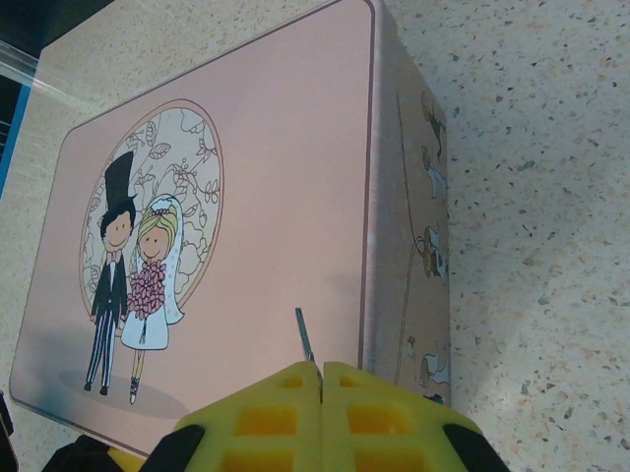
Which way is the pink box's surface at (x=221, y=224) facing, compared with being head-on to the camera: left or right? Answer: left
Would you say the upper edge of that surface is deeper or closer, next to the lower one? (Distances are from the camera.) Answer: deeper
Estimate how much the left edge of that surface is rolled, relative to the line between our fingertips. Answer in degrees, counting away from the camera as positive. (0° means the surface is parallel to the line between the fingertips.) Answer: 33
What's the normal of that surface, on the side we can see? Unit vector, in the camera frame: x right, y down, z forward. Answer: [-0.56, -0.20, -0.80]
